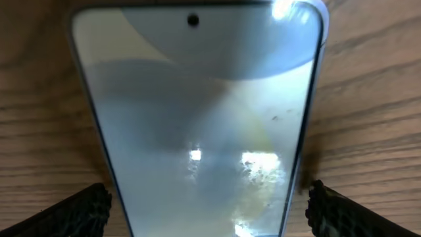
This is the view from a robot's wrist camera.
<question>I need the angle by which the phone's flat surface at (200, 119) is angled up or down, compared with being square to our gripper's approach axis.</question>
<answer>2° down</answer>
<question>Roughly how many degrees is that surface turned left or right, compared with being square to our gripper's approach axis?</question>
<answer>2° left</answer>
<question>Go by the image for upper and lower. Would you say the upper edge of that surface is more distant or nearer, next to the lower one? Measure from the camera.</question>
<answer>nearer</answer>
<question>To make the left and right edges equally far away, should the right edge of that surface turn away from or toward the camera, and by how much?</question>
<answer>turn it 5° away from the camera</answer>
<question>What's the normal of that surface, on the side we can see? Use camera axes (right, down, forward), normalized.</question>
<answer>x=-0.03, y=0.47, z=-0.88</answer>
